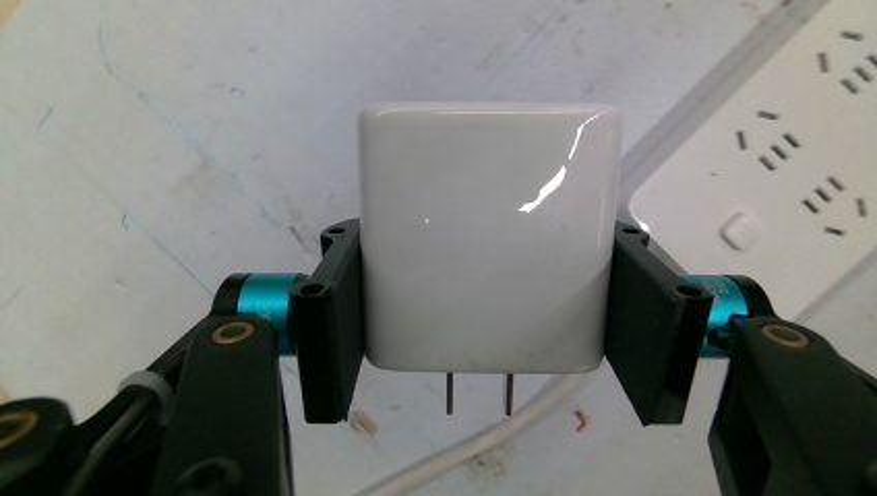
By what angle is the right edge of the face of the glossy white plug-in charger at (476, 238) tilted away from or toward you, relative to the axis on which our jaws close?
1° toward

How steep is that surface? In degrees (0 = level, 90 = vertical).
8°

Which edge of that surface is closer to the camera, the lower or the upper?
upper

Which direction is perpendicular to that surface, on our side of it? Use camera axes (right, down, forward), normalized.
(-0.02, 0.20, -0.98)

